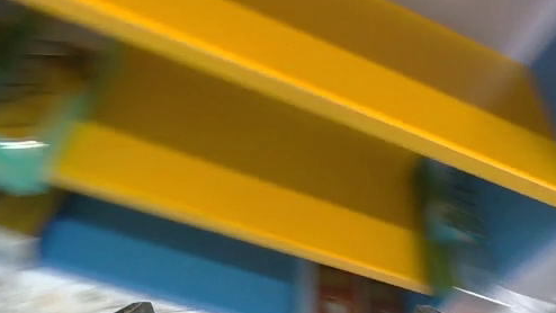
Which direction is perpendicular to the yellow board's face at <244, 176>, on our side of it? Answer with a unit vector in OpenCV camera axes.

[0.34, -0.70, -0.63]

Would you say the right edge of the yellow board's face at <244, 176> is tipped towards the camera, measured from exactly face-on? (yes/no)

No

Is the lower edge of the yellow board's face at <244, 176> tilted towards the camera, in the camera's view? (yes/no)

Yes

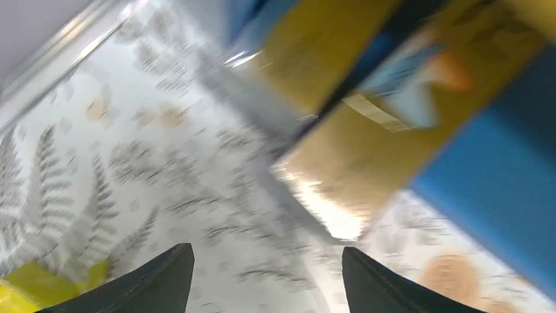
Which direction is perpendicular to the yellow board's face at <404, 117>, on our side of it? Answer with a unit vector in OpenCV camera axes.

[0.10, -0.22, -0.97]

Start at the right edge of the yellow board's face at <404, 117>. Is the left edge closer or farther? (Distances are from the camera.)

Closer

